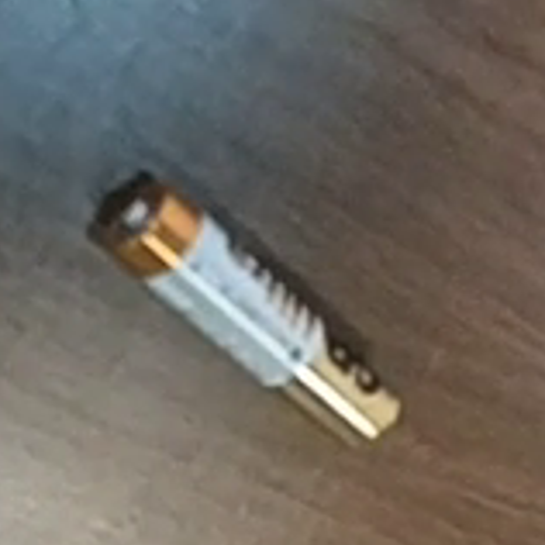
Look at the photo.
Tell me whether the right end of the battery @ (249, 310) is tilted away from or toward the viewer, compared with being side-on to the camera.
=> Away.
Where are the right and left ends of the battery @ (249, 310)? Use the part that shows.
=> (387, 431) and (112, 189)
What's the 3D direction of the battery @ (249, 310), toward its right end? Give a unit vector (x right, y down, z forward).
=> x=0.66, y=0.60, z=0.45
